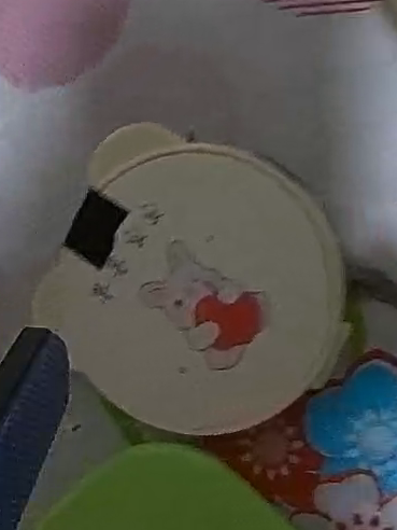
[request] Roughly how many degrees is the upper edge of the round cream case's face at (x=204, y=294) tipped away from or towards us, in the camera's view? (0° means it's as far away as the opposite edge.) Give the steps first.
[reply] Normal (right, down, forward): [-0.26, 0.03, -0.96]
Result: Towards us by 4 degrees
